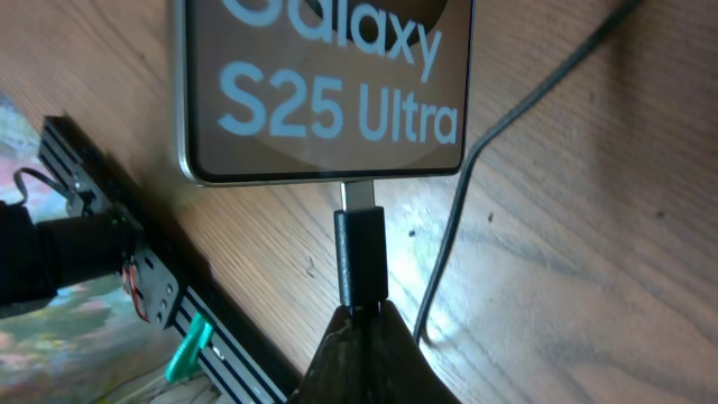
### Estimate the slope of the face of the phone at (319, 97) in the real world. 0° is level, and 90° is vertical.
66°.

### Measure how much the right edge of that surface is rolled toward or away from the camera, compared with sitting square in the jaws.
Away by 37°.

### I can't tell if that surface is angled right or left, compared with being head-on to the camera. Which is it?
Right.

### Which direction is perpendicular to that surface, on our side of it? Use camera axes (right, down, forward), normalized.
(0.61, 0.17, -0.78)

